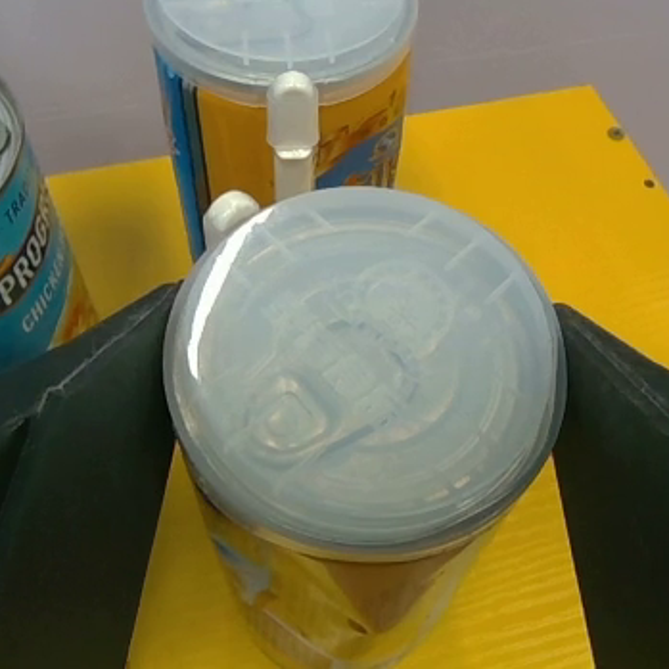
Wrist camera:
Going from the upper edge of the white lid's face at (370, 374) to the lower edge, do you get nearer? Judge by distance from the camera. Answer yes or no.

Yes.

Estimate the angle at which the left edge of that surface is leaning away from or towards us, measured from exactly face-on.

3 degrees towards us.

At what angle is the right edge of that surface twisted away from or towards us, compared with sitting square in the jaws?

3 degrees away from us.

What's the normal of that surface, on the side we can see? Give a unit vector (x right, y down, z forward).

[0.01, -0.43, -0.90]

